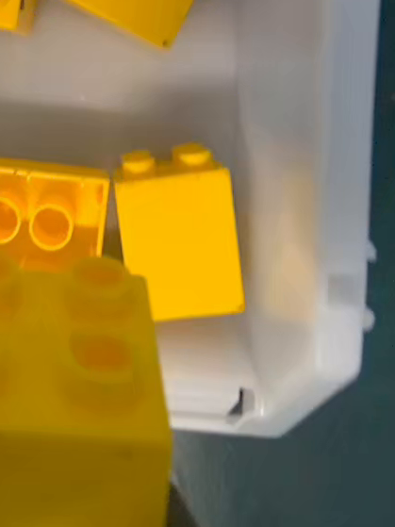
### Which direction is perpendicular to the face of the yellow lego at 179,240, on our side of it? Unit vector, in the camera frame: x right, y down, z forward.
[0.17, 0.25, -0.95]

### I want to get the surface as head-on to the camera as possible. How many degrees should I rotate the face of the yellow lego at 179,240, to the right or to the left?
Turn it left by 9°.

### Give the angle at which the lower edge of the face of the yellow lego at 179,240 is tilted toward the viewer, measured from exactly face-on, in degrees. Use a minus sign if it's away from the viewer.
-13

